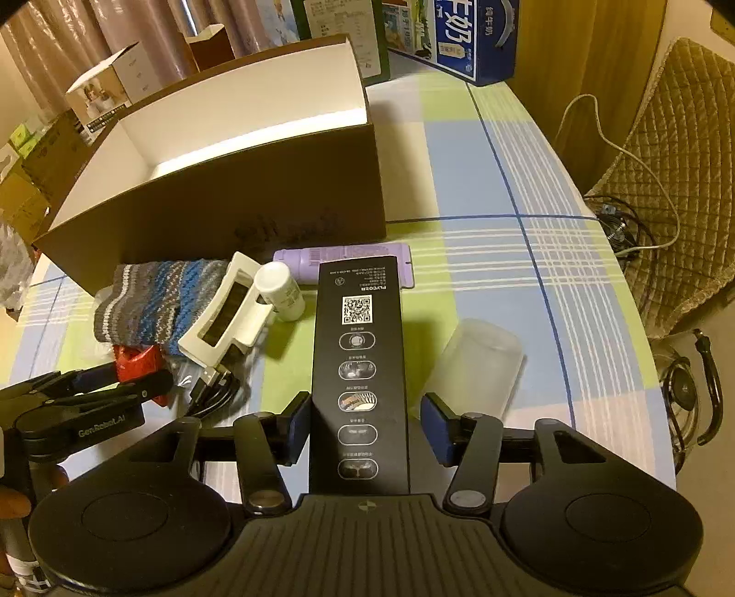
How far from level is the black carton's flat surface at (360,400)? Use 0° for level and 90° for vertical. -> 4 degrees
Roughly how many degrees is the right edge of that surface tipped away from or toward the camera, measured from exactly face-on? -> toward by 9 degrees
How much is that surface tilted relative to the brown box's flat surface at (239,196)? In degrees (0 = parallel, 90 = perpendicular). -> 86 degrees
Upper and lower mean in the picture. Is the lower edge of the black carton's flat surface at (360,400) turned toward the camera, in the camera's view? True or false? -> true
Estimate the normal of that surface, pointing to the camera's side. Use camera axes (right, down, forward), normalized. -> x=-0.13, y=-0.55, z=-0.82
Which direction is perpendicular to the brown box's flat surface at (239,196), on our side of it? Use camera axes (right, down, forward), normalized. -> x=0.10, y=0.85, z=-0.51
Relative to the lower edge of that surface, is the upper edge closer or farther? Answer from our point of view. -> closer
